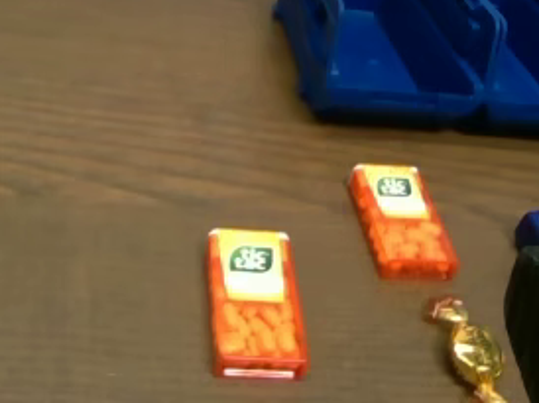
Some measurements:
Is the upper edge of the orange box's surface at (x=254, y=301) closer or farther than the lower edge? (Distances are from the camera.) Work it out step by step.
Normal (right, down, forward): [0.20, -0.63, -0.75]
Result: Farther.

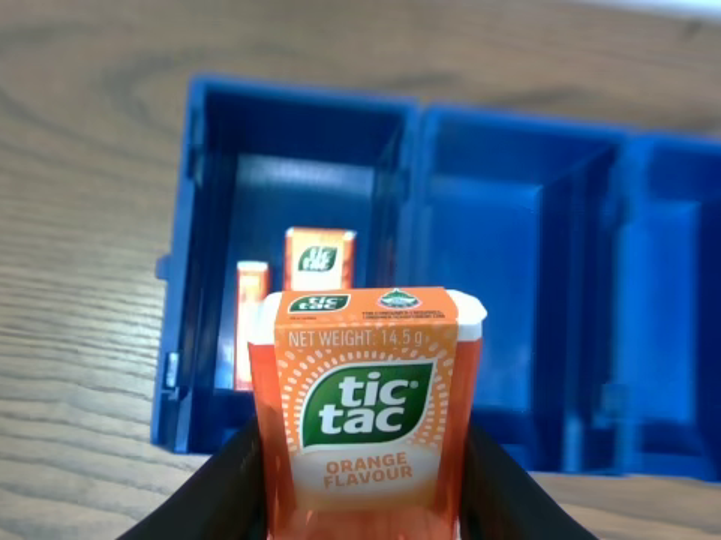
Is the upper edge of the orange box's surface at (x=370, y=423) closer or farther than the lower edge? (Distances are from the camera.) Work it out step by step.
Normal (right, down, forward): [0.04, 0.29, -0.96]
Result: Closer.

